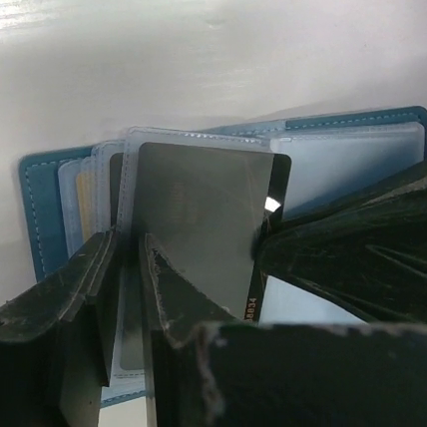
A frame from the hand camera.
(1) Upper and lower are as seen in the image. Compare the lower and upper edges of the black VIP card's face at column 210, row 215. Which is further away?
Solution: The lower edge
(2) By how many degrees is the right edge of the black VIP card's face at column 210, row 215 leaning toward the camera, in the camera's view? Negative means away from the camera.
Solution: -22
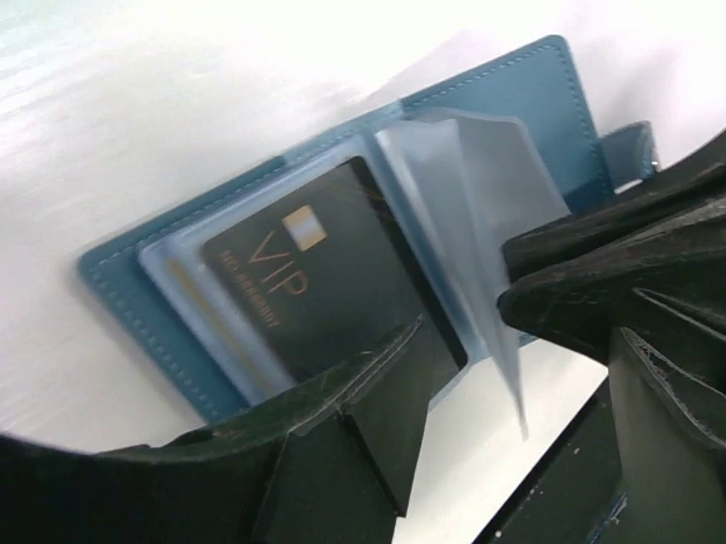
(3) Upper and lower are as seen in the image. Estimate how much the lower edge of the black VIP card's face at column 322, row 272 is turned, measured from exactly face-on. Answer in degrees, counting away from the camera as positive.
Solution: 7
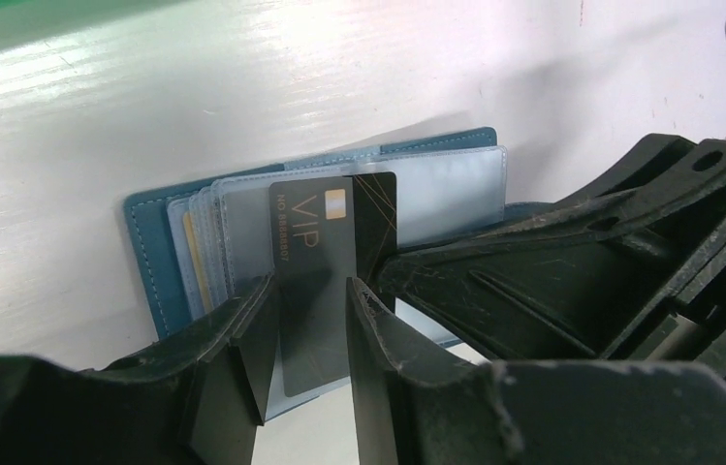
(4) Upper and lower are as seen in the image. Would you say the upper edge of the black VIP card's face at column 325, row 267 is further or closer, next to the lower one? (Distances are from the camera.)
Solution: Closer
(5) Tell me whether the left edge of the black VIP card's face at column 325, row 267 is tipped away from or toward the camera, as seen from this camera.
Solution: Toward the camera
